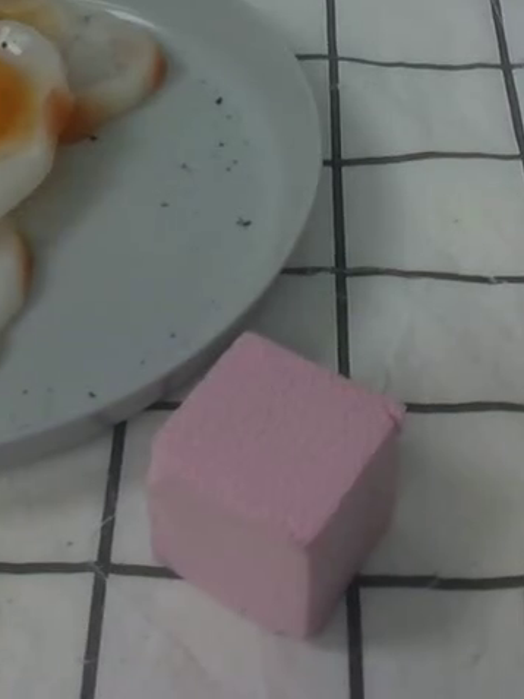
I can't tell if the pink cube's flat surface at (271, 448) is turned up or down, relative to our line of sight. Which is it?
Up

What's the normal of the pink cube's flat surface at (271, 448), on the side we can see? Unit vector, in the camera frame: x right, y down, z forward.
(-0.05, -0.62, -0.78)

